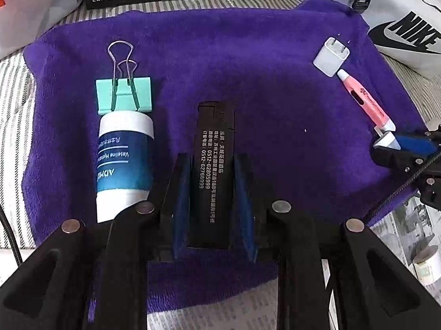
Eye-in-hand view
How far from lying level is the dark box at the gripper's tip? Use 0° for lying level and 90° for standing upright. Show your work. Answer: Ends: upper x=216, y=101; lower x=209, y=249
Axis, lower to upper (right, down, forward): (0.03, -0.97, 0.23)
Up: (0.17, -0.30, -0.94)
Result: 5°
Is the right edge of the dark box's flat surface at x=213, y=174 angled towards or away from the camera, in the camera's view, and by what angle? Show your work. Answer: Normal (right, down, forward): (0.11, -0.23, -0.97)
Result: Away from the camera by 5°
